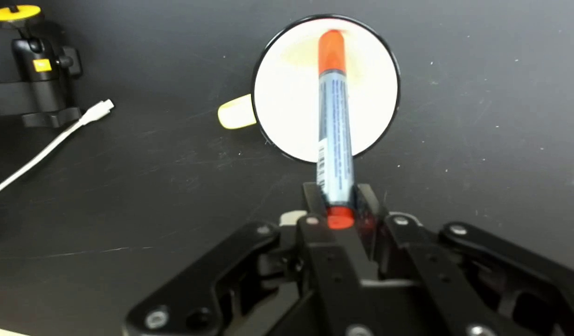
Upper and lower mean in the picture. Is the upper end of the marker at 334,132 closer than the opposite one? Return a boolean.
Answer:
False
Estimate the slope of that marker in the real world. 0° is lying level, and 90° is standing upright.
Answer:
50 degrees
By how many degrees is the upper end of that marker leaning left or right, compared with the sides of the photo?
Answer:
Left by 3 degrees
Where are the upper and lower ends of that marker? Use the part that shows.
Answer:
329,30 and 339,229
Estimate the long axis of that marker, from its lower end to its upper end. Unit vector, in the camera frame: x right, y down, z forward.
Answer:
(0.02, -0.87, 0.49)
